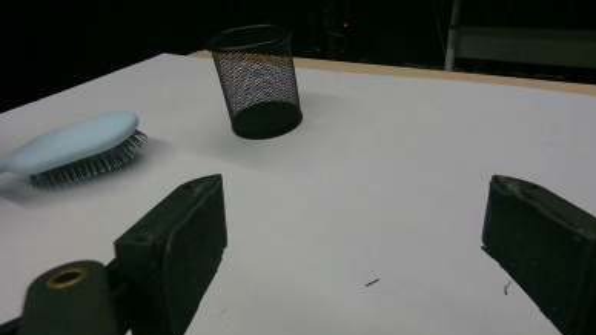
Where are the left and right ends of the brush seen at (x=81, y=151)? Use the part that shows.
(x=5, y=178) and (x=142, y=129)

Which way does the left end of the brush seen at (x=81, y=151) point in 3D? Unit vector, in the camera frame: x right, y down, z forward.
(-0.90, 0.39, -0.19)

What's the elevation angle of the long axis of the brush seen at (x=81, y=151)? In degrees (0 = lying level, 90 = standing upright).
4 degrees

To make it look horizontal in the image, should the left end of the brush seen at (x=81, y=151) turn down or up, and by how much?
Turn it 19 degrees up

